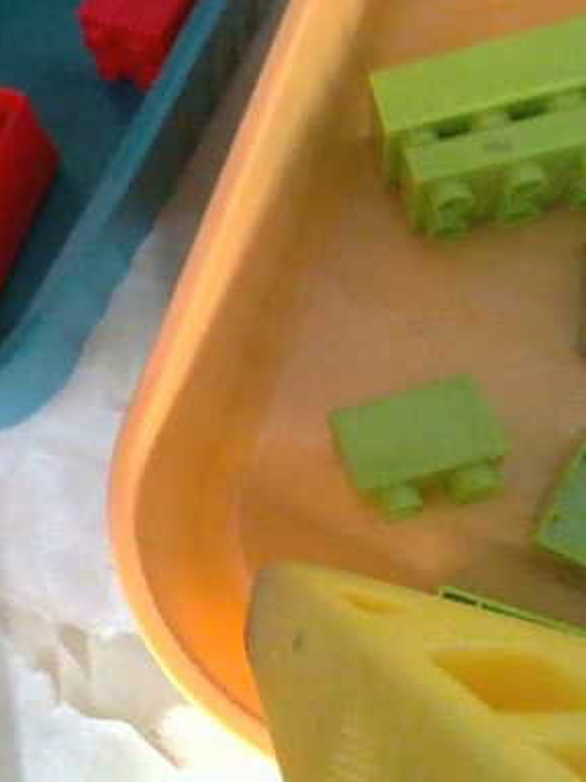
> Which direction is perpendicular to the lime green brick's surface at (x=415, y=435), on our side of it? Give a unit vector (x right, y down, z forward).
x=-0.06, y=-0.25, z=-0.97
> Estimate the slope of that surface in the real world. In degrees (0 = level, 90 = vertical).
0°
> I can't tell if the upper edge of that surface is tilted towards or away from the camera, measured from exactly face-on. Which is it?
Away
